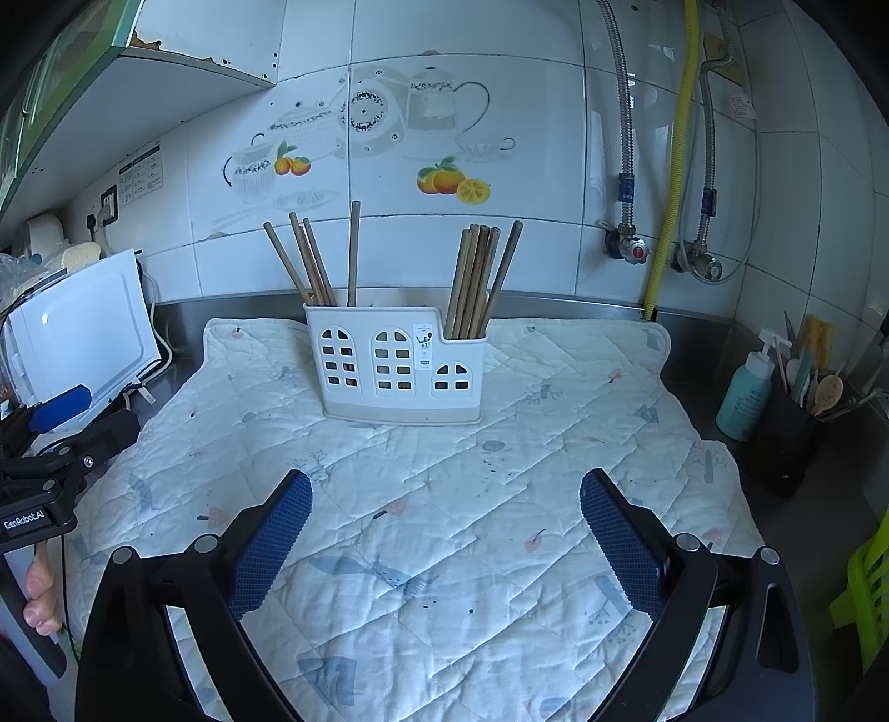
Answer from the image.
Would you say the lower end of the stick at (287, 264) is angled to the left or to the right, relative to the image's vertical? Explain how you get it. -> Ends: lower (311, 306); upper (265, 222)
Result: right
